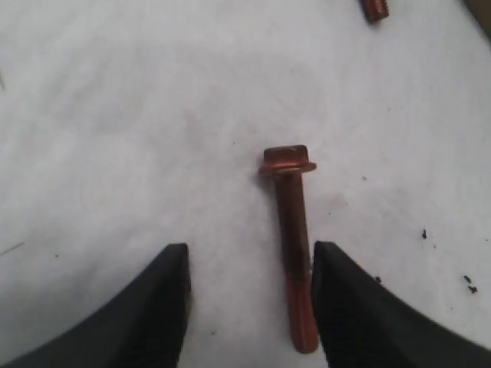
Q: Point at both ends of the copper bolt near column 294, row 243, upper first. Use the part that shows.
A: column 286, row 146 and column 305, row 353
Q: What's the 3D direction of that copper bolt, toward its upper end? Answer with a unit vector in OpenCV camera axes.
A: [-0.10, -0.99, -0.10]
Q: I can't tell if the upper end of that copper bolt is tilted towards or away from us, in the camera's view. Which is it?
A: Towards
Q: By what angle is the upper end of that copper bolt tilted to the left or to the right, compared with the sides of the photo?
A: Left by 5°
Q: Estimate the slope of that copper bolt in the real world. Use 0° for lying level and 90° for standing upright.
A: 5°
